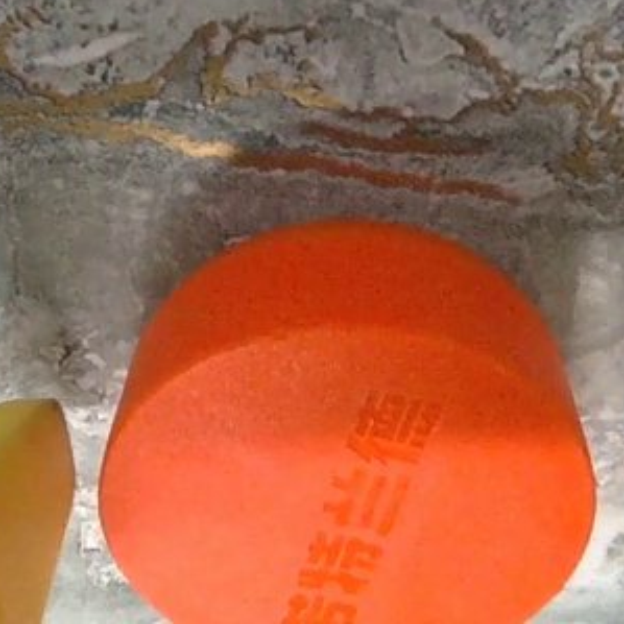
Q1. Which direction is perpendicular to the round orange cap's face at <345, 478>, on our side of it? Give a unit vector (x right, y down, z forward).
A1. [-0.03, 0.58, -0.81]

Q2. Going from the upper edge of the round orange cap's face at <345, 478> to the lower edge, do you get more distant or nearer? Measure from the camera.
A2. more distant

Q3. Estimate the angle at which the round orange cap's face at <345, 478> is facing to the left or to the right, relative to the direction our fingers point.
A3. 0°

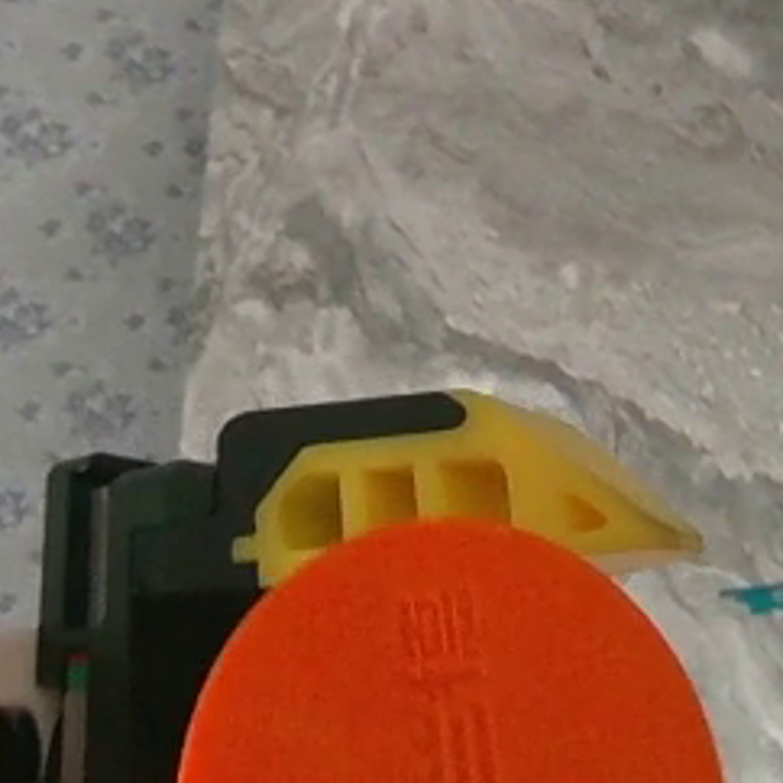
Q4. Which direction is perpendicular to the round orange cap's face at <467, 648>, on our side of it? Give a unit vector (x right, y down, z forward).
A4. [0.02, -0.26, -0.96]

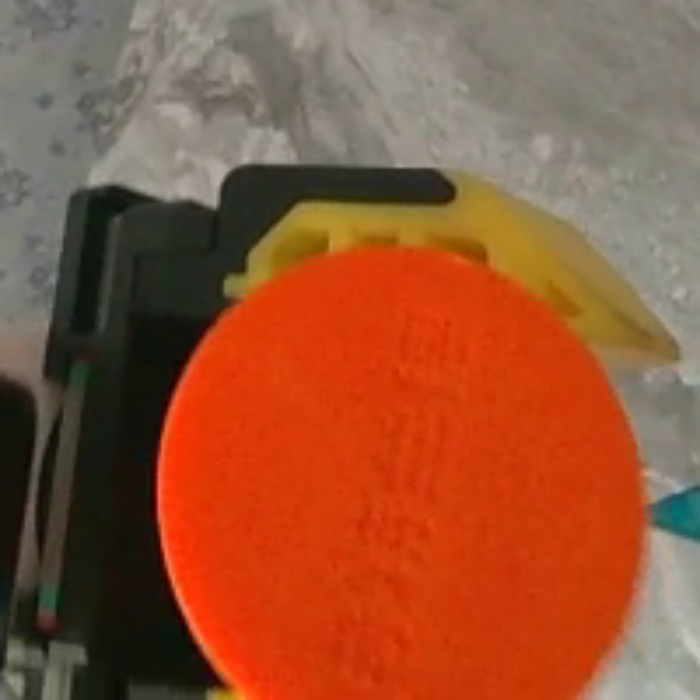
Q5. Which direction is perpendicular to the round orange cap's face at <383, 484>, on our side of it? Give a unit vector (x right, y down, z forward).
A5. [0.00, -0.15, -0.99]

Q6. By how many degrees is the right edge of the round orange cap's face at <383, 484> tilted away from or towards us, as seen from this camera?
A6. away by 1°

